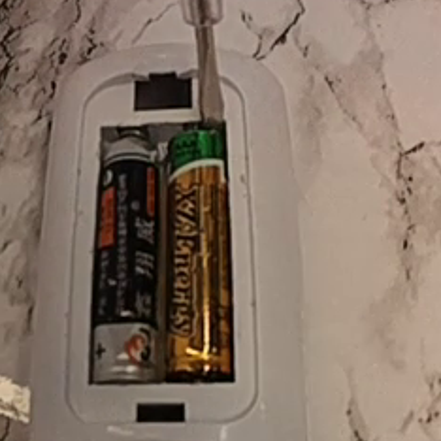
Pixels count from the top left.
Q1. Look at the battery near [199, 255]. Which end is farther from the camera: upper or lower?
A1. upper

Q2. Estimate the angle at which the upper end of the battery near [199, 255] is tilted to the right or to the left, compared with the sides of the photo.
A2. 0°

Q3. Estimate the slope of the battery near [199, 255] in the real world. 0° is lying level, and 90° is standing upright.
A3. 2°

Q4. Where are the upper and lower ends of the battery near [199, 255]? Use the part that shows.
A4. [198, 129] and [198, 381]

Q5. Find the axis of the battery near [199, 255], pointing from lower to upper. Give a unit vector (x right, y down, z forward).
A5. (-0.01, -0.89, 0.46)

